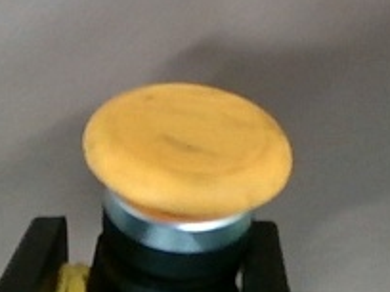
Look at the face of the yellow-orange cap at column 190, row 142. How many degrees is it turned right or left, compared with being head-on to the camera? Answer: 6 degrees right.
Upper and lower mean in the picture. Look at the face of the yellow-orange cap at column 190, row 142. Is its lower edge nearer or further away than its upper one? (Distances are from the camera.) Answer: Nearer.
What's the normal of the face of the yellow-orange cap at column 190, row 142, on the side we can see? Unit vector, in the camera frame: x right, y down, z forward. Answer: [0.08, -0.73, -0.68]
